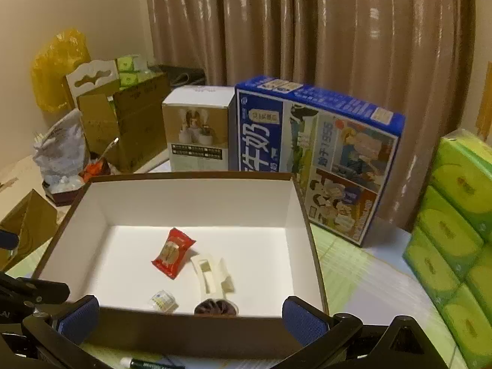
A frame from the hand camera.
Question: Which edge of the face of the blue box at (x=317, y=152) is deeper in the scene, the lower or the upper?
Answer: the lower edge

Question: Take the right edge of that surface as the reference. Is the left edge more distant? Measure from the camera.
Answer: yes

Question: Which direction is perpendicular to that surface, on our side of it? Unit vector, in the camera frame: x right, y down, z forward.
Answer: x=-0.56, y=0.47, z=-0.68

